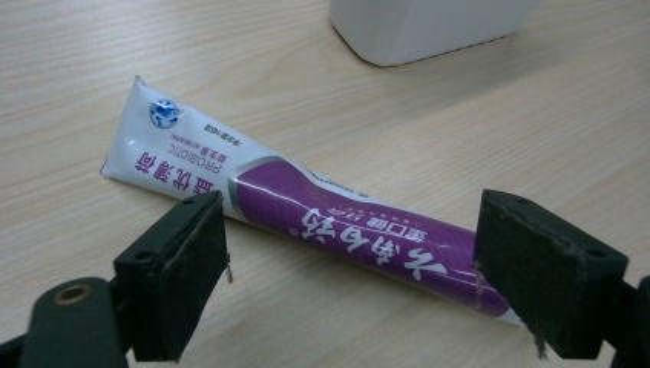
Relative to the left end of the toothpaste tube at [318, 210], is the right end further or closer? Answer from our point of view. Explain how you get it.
Ends: right [523, 303]; left [116, 117]
Axis, left to right (right, down, forward): x=0.90, y=0.40, z=-0.13
Result: closer
